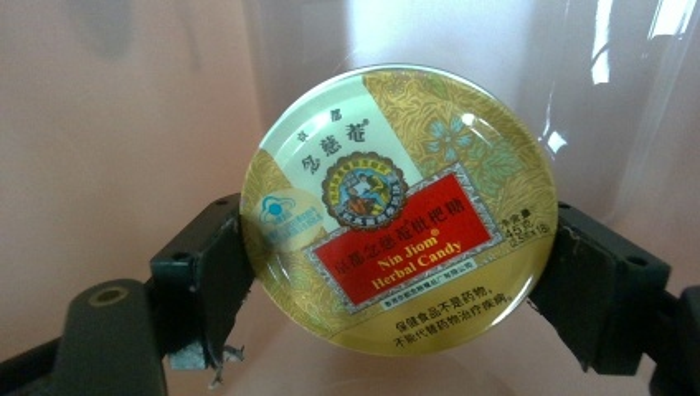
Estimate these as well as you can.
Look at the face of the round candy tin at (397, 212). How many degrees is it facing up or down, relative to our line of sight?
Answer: down by 19°
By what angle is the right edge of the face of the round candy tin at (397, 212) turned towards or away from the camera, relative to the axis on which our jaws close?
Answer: towards by 5°
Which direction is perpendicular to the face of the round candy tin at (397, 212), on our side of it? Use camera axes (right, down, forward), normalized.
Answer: x=-0.08, y=0.28, z=-0.96
